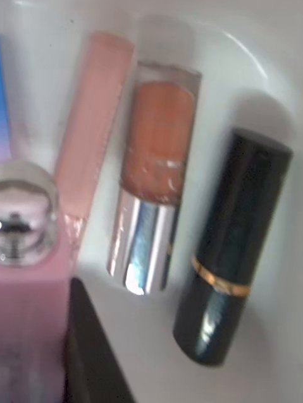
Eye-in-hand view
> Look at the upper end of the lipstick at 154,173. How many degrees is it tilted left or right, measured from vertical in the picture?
right by 9°
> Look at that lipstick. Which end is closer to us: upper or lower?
upper
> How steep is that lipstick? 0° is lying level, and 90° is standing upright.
1°
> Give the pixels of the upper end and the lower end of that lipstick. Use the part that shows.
171,66 and 134,293
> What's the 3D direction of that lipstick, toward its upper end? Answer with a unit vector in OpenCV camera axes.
x=0.21, y=-0.91, z=-0.36
